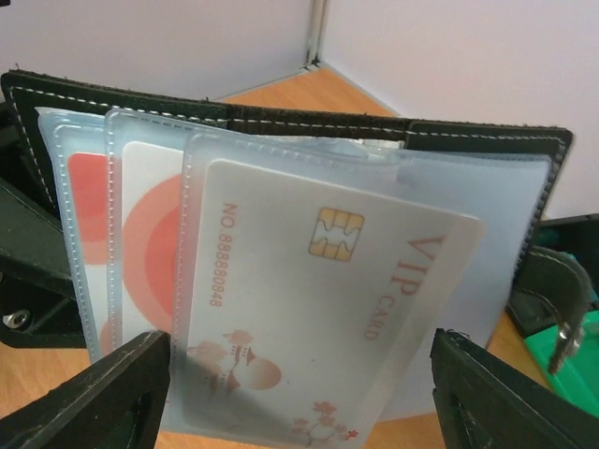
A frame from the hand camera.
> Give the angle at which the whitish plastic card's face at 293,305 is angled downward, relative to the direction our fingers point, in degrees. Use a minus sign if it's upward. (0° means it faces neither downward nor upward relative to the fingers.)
0
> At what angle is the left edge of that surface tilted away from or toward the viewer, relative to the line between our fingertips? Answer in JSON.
{"direction": "toward", "degrees": 1}
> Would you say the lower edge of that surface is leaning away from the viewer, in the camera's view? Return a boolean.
True
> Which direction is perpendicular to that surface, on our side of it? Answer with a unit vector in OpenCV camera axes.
x=0.02, y=0.45, z=-0.89
